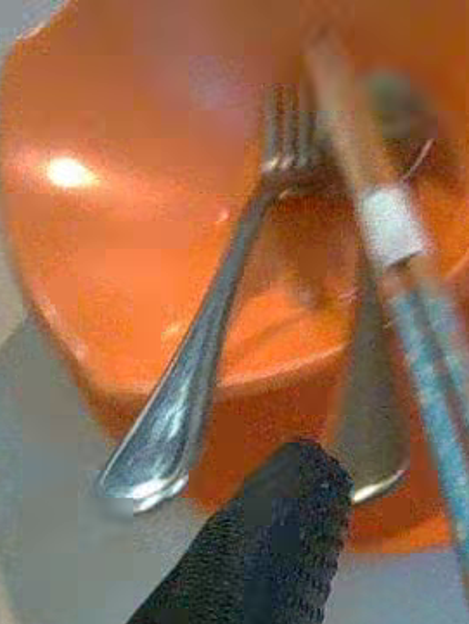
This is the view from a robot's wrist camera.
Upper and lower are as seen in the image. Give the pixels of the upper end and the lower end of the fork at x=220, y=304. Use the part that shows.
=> x=316, y=94 and x=125, y=512
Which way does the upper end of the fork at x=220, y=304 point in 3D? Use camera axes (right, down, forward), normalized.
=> (0.27, -0.62, 0.74)
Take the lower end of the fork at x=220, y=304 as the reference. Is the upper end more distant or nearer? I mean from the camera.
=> more distant
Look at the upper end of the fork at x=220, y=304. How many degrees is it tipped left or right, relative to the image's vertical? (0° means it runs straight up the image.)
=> right by 25°
